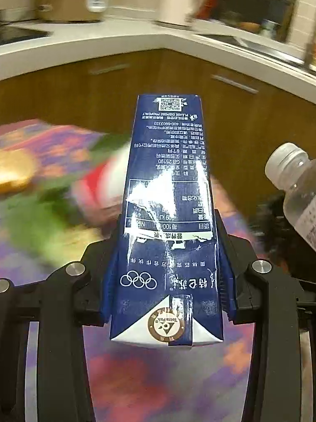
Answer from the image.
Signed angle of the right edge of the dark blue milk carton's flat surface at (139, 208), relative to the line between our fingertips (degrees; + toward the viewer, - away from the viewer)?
-1

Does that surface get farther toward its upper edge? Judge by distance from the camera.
Yep.

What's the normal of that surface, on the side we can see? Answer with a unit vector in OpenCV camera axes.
[-0.01, -0.46, -0.89]

